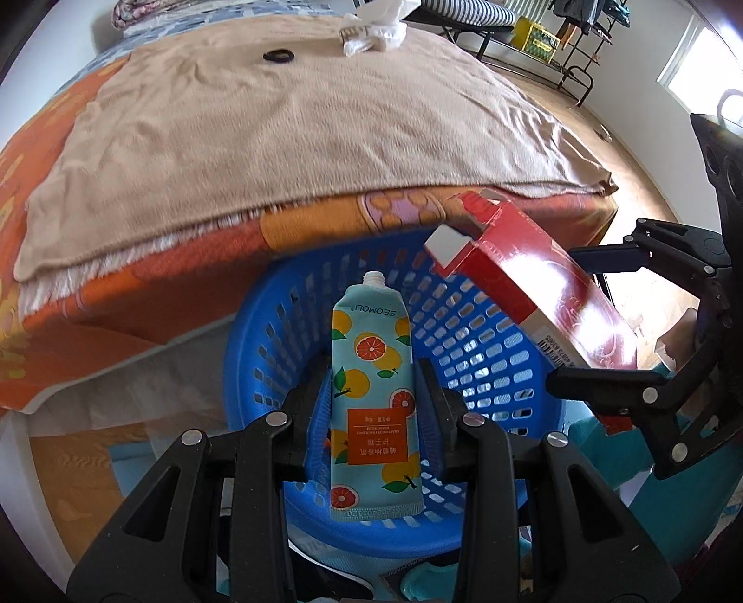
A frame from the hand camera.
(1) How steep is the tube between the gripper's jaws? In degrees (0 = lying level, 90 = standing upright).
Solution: 6°
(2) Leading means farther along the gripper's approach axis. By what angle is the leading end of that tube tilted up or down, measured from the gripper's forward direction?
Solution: 48° up
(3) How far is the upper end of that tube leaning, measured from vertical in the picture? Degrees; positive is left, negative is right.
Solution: 2
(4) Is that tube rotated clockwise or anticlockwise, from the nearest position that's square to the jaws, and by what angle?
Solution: 3° anticlockwise
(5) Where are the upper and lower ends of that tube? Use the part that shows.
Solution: (369, 271) and (379, 521)
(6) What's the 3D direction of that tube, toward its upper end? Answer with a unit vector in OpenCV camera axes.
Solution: (-0.04, -0.91, 0.42)
